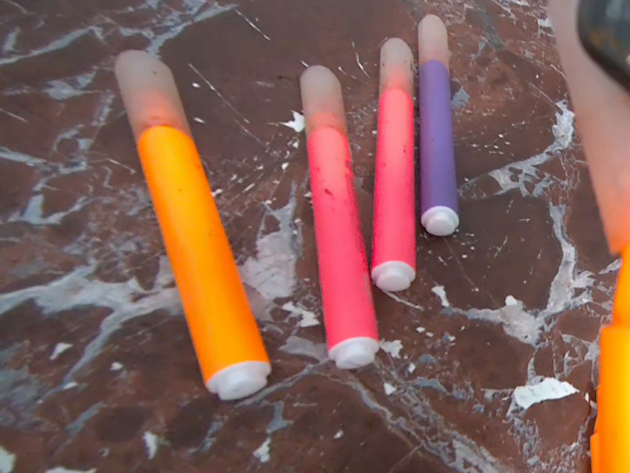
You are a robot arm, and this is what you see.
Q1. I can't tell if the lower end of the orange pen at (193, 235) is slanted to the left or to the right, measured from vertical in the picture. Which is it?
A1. To the right.

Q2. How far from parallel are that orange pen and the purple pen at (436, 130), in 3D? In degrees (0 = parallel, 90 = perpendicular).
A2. 21°.

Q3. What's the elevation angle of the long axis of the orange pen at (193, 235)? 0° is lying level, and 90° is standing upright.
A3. 0°.

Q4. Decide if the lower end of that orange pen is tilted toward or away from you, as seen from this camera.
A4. Toward me.

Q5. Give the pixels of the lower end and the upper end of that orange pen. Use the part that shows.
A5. (245, 396) and (132, 50)

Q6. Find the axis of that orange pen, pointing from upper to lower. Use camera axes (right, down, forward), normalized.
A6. [0.27, 0.79, -0.55]

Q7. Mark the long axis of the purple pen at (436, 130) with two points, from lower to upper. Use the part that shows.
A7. (439, 235) and (432, 15)

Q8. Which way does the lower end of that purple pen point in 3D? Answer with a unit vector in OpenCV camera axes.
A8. [-0.09, 0.82, -0.57]

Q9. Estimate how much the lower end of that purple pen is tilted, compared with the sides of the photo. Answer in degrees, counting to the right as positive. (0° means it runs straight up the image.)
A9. 2

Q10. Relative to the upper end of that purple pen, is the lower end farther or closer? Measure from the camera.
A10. Closer.

